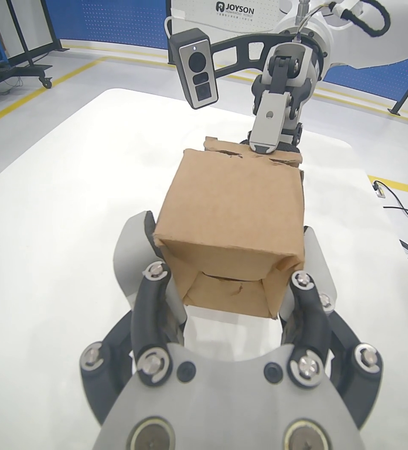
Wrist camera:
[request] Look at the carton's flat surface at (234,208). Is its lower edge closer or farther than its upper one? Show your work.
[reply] Normal (right, down, forward): (-0.08, -0.55, -0.83)
Result: Closer.
